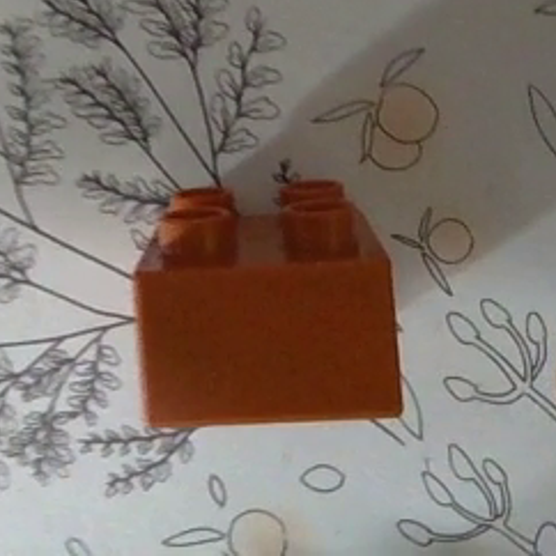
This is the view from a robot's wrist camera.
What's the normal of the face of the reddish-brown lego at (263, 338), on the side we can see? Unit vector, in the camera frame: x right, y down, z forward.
[0.03, 0.26, -0.96]
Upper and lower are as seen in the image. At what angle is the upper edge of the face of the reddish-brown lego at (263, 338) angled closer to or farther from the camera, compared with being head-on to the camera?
Closer by 19 deg.
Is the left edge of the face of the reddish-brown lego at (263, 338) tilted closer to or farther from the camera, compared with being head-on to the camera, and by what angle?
Closer by 1 deg.
